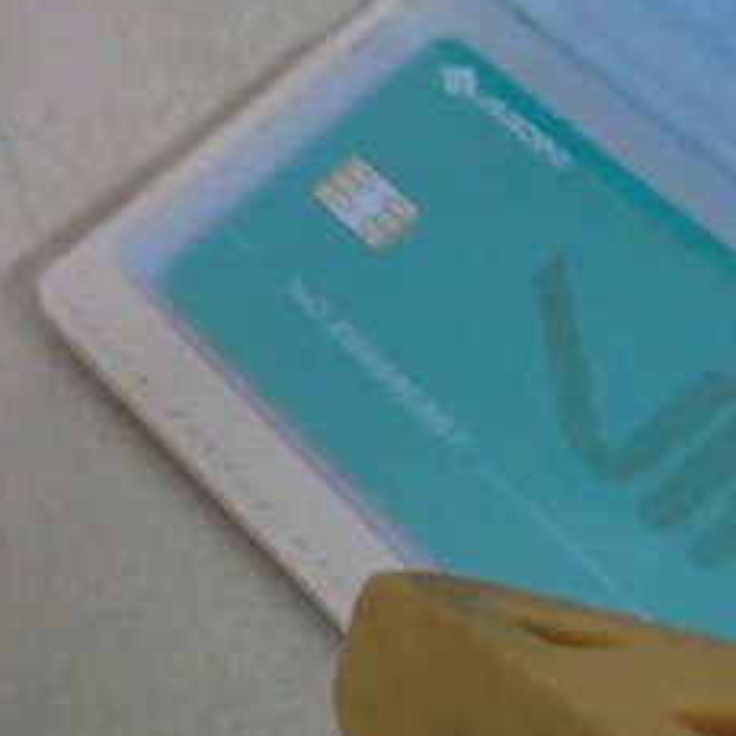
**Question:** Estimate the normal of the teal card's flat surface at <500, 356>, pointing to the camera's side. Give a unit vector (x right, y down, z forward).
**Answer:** [0.19, -0.20, -0.96]

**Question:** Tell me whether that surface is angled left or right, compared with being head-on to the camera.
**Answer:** Right.

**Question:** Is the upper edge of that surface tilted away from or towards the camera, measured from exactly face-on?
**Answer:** Away.

